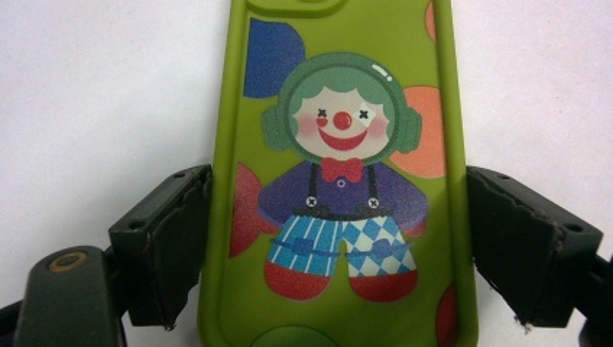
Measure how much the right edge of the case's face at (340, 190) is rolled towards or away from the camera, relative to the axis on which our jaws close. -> 0 degrees
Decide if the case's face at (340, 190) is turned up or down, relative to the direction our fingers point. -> Up
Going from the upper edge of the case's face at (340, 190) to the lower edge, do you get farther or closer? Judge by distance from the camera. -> Closer
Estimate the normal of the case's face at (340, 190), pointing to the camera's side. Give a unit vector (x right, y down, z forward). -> (0.00, -0.24, -0.97)
